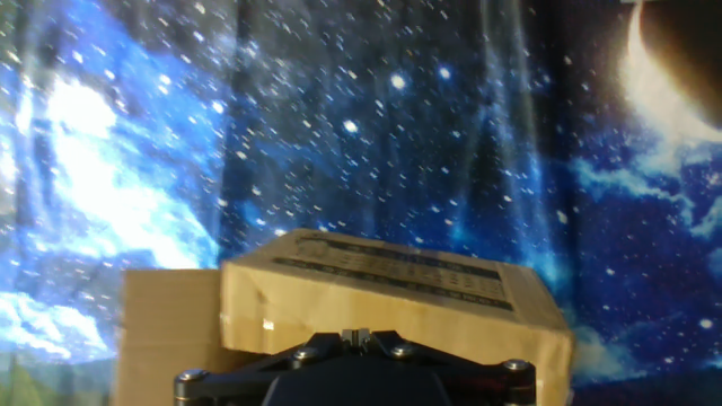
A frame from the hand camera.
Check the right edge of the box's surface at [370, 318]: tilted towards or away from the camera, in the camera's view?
Towards the camera
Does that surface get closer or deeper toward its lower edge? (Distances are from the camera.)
Deeper
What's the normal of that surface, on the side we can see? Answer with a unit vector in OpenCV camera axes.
[-0.16, 0.14, -0.98]
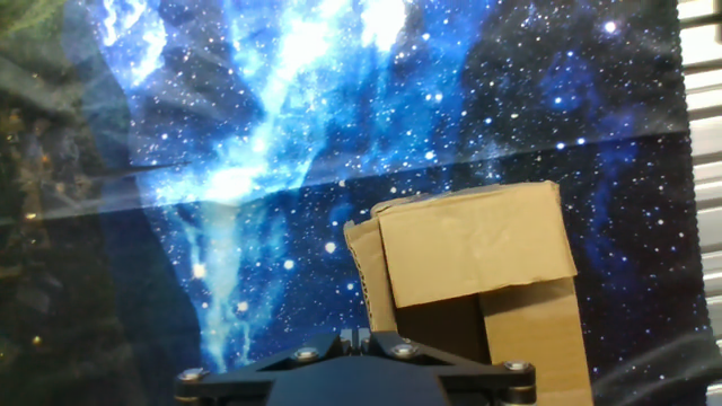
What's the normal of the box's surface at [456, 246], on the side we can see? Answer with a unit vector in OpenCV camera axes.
[-0.09, -0.21, -0.97]
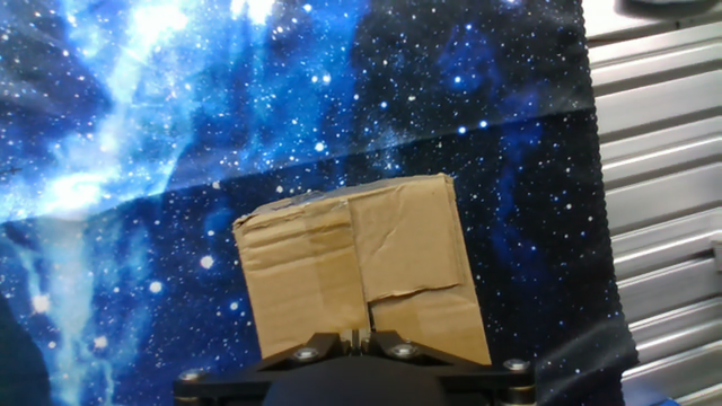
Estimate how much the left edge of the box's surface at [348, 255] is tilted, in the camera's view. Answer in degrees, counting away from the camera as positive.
-5
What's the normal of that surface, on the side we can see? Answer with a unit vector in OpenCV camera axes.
[0.12, 0.01, -0.99]
